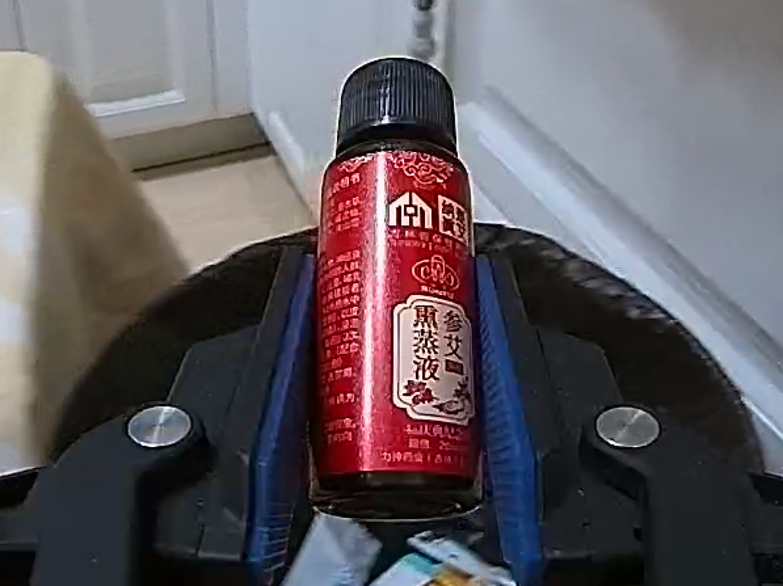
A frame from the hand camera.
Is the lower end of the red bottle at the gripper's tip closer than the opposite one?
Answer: yes
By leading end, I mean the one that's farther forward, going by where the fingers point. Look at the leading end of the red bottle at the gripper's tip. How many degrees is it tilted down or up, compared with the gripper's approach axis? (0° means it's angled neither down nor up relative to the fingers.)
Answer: up by 33°
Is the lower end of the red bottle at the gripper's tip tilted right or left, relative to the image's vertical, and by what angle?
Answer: left by 3°
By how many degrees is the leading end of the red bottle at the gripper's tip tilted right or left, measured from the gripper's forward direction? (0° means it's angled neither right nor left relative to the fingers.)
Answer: right by 3°
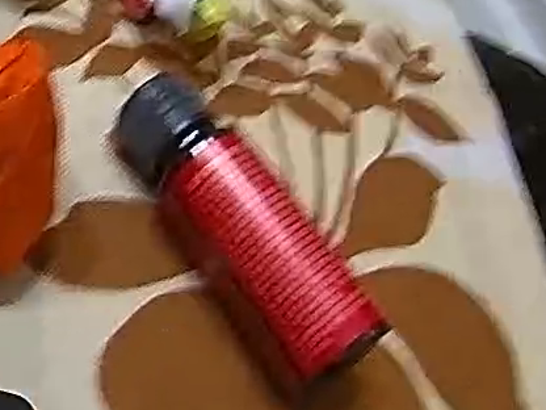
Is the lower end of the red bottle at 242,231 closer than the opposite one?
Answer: yes
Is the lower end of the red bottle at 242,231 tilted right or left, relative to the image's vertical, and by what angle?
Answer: right by 37°
